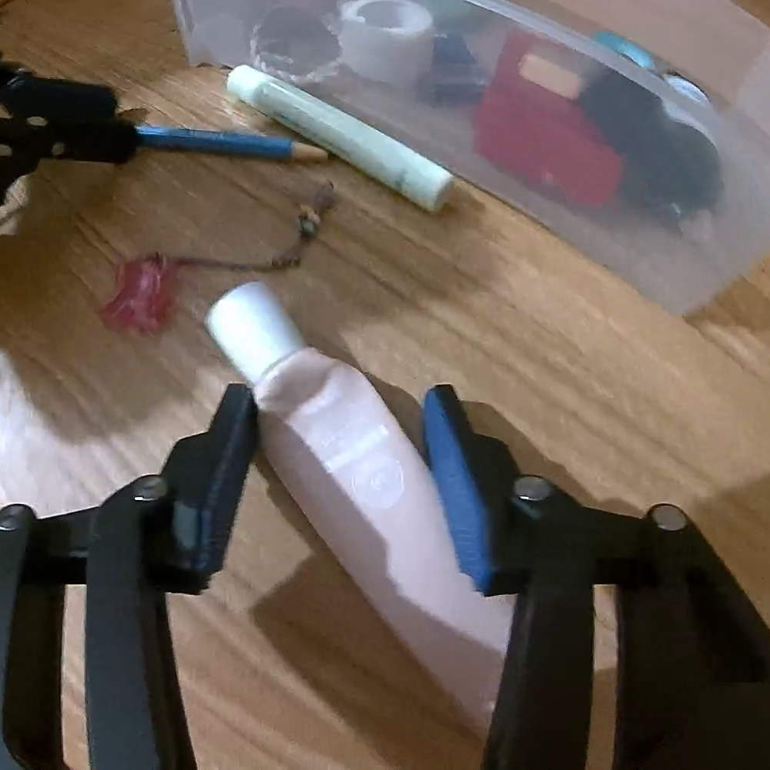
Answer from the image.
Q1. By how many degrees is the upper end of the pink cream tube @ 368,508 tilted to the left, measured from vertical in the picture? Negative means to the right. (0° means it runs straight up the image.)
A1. 33

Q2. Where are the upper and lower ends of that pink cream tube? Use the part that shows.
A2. 236,286 and 513,712

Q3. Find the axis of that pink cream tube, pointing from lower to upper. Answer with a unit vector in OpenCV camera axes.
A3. [-0.54, -0.82, 0.18]

